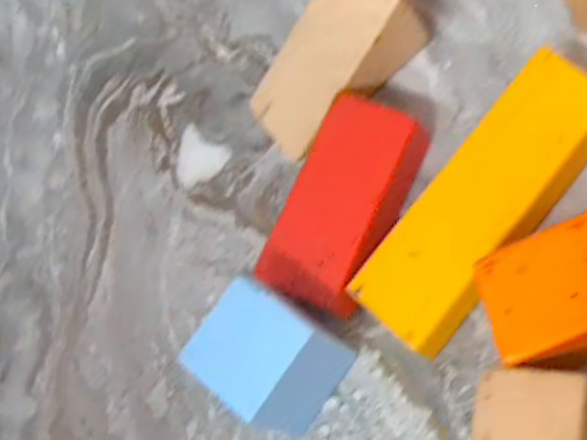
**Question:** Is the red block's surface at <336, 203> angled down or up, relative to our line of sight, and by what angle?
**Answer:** 23° up

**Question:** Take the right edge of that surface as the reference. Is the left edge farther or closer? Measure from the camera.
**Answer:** farther

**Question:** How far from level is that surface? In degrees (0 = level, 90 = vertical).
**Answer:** 0°

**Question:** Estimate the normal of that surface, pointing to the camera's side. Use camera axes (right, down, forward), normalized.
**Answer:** [-0.46, -0.34, -0.82]

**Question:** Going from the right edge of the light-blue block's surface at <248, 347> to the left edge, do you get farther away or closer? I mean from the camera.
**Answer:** farther away

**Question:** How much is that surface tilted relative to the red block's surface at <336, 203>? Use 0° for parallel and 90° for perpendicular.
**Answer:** 2°

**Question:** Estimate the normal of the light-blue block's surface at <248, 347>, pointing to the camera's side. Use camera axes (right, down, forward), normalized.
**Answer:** [-0.47, -0.31, -0.82]

